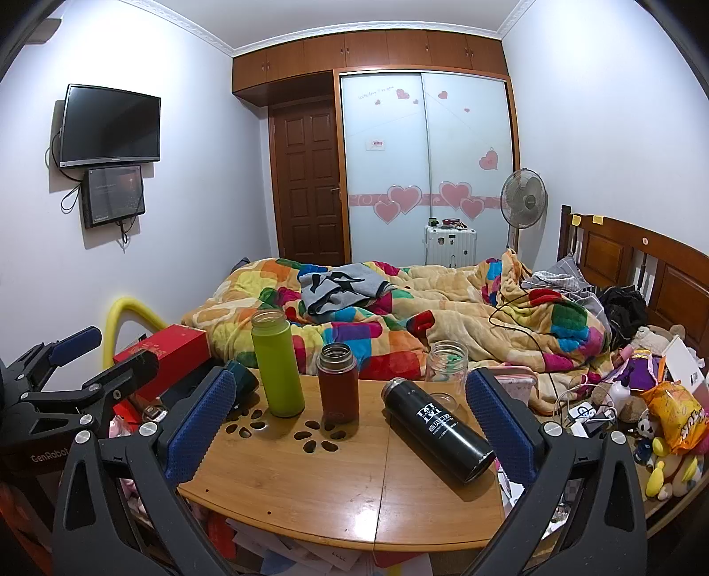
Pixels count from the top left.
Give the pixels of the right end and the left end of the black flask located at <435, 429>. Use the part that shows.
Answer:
<485, 471> and <386, 384>
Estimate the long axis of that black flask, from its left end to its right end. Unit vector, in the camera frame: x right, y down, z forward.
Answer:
(0.45, 0.24, -0.86)
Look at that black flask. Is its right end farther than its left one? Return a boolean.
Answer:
false
